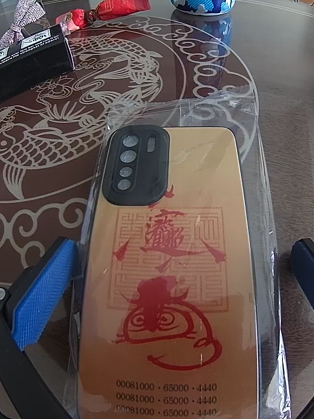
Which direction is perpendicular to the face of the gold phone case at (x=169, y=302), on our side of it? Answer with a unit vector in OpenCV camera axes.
x=-0.10, y=-0.53, z=-0.84
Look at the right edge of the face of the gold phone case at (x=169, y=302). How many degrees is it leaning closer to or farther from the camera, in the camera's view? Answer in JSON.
{"direction": "closer", "degrees": 4}
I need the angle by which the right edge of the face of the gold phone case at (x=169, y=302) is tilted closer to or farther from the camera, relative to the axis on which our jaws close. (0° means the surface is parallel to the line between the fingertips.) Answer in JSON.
{"direction": "closer", "degrees": 2}
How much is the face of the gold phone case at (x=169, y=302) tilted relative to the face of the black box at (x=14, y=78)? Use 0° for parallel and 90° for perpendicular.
89 deg
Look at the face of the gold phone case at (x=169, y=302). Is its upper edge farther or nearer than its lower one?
farther
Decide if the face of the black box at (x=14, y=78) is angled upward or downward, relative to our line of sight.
down
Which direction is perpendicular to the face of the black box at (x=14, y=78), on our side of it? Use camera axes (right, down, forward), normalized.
x=0.45, y=0.74, z=-0.50
